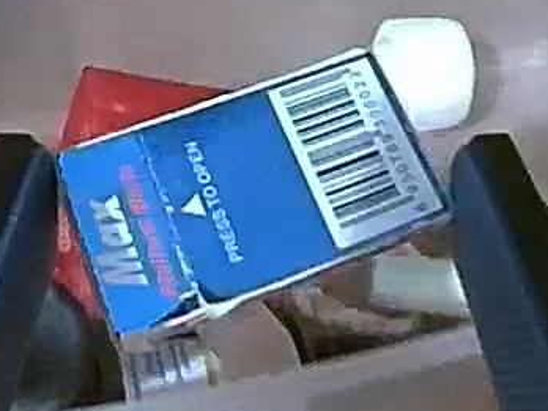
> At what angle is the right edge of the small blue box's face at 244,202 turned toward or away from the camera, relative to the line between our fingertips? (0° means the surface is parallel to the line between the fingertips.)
Away by 2°
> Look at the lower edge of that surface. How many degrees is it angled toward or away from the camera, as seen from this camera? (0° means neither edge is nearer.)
Toward by 20°
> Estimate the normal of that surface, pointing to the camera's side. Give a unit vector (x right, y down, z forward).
[0.07, -0.35, -0.94]
